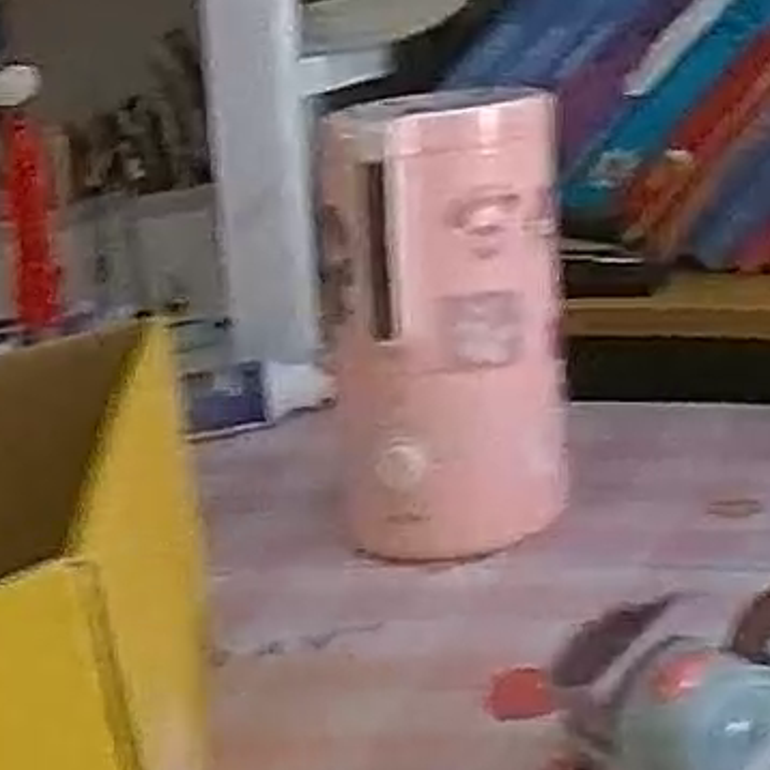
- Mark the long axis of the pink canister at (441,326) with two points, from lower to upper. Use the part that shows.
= (458,559) and (432,95)
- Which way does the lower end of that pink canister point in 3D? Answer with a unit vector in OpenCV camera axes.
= (0.11, 0.96, 0.26)
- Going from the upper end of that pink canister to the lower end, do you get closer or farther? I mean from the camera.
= farther
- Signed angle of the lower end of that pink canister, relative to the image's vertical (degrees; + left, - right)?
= -3
